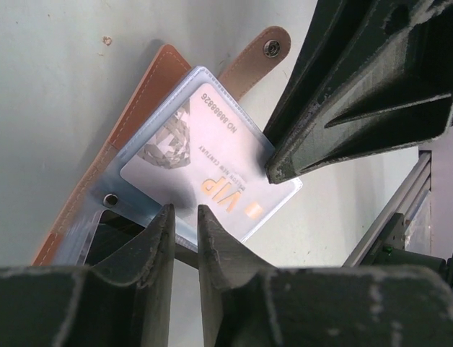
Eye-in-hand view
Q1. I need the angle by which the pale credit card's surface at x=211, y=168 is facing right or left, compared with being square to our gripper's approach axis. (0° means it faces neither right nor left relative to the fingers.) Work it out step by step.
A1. Normal (right, down, forward): [0.42, 0.37, -0.83]
Fingers: [-0.08, -0.77, 0.63]
Result: 21 deg right

